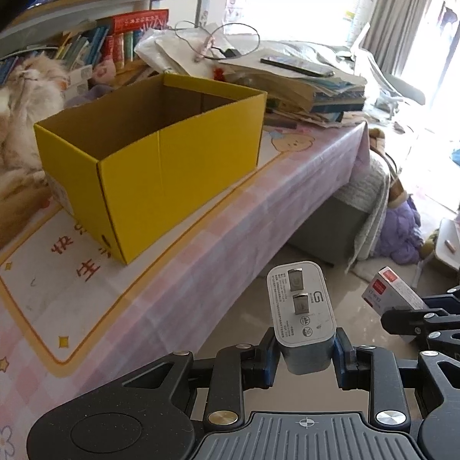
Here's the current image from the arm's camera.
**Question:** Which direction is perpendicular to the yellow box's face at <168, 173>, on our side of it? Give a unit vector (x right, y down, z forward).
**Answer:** x=0.79, y=0.43, z=-0.43

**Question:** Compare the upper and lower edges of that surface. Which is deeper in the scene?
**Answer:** Lower.

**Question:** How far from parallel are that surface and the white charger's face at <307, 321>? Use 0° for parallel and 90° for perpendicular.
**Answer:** 79°.

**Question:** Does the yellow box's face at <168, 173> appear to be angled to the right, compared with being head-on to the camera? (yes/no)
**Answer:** Yes.

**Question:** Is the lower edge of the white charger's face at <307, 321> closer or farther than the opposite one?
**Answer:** Closer.

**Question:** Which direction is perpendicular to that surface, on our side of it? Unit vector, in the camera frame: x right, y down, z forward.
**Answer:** x=-0.29, y=-0.64, z=-0.72

